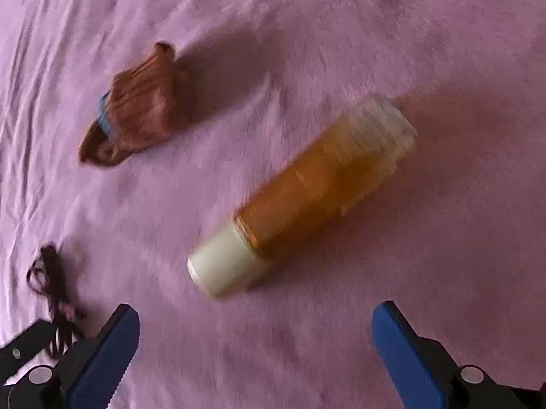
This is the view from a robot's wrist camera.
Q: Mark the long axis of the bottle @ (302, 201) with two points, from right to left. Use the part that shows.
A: (403, 113) and (198, 288)
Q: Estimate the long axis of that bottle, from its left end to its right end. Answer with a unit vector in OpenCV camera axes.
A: (0.73, -0.63, -0.26)
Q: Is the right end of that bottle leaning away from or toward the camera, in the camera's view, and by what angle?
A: toward by 13 deg
